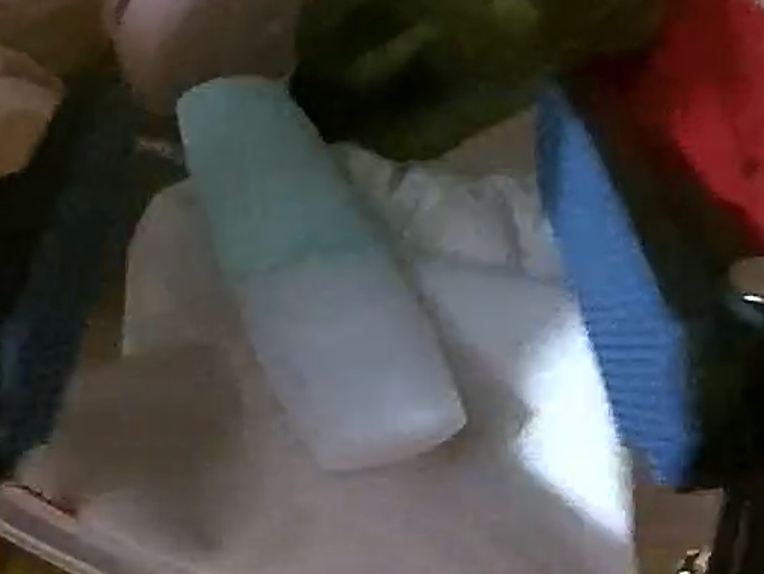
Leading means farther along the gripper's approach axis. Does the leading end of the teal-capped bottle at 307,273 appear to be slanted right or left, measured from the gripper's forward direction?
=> left
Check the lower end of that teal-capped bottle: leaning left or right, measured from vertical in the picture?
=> right
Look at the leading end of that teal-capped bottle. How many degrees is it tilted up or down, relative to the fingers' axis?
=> up by 23°
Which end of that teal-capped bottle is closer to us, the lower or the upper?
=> lower
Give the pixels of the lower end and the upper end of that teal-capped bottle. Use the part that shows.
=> 404,463 and 215,78
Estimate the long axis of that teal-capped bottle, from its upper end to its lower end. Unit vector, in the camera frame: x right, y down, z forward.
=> x=0.43, y=0.81, z=-0.39
